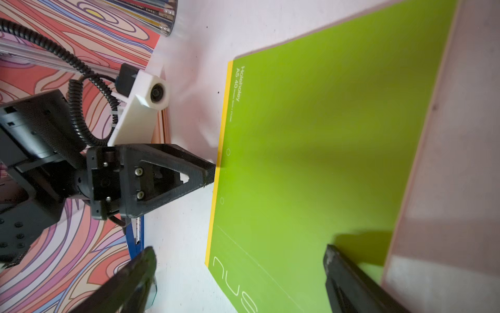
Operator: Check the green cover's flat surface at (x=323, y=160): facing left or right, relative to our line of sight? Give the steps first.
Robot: Normal (right, down, forward): (-0.75, -0.01, -0.66)
Result: Left
